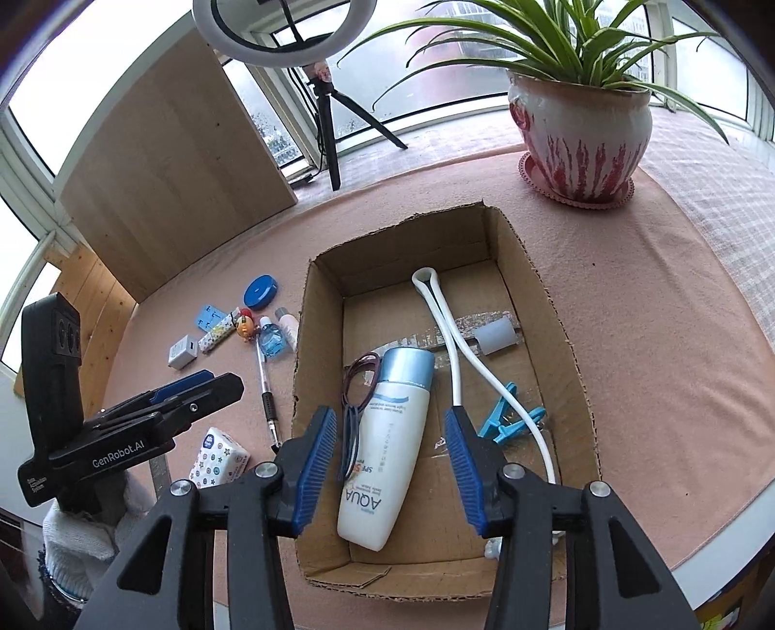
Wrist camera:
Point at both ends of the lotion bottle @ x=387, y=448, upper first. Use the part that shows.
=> x=412, y=347 and x=360, y=547
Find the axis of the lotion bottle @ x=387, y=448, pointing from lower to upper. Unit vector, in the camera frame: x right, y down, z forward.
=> [0.25, -0.83, 0.49]
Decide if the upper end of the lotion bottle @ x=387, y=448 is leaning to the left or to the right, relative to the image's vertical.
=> To the right.
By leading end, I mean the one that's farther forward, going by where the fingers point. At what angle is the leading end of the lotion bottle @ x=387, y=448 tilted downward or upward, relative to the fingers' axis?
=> Upward by 49 deg.
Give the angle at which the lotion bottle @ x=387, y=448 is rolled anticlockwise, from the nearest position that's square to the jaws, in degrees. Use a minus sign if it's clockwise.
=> -19
